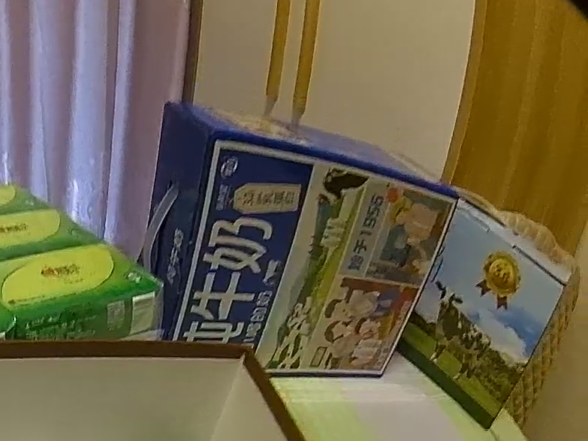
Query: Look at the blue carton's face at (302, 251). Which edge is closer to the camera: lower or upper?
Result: Upper.
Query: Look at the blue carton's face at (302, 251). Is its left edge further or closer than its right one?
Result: Closer.
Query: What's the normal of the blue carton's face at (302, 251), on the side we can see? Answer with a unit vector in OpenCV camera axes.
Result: [0.50, 0.43, -0.75]
